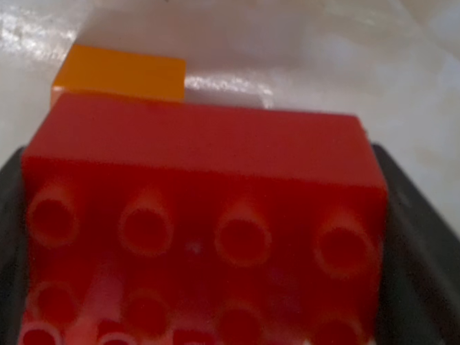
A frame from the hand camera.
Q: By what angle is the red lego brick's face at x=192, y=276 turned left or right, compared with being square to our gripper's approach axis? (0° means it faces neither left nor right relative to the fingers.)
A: Left by 3°.
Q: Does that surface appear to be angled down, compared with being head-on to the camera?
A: Yes.
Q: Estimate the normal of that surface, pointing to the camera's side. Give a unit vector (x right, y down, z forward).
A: x=0.01, y=0.49, z=-0.87
